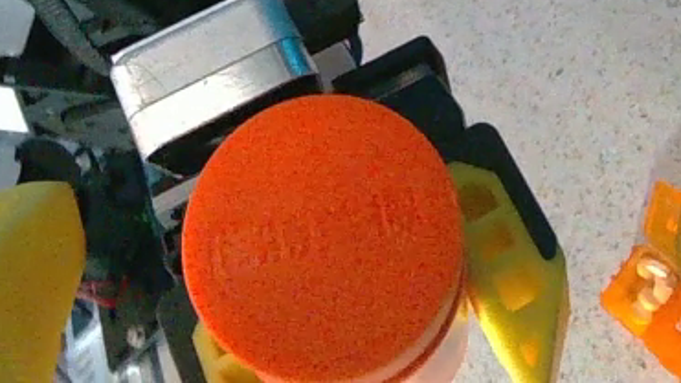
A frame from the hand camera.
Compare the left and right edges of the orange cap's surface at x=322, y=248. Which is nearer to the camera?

right

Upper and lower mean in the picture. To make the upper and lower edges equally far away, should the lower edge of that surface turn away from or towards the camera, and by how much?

turn it 15° away from the camera

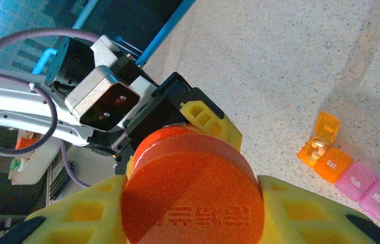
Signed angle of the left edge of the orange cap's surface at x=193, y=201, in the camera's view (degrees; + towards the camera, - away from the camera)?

0

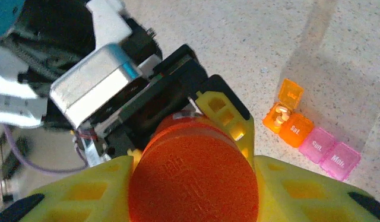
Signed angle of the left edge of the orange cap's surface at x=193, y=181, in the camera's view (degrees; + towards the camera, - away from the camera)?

2

